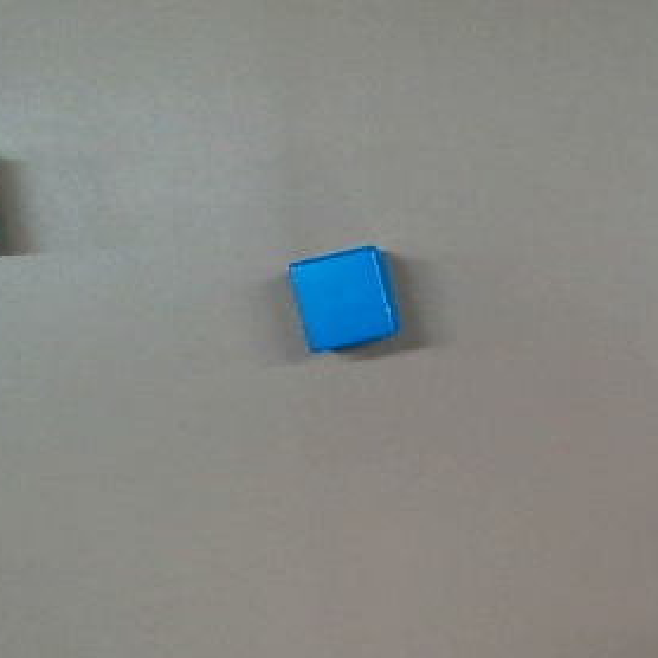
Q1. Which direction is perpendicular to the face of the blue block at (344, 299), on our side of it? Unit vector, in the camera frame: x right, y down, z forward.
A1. [-0.17, 0.01, -0.99]

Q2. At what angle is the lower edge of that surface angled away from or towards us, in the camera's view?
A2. towards by 1 degree

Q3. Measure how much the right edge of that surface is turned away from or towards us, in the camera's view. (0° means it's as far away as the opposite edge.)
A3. towards by 9 degrees

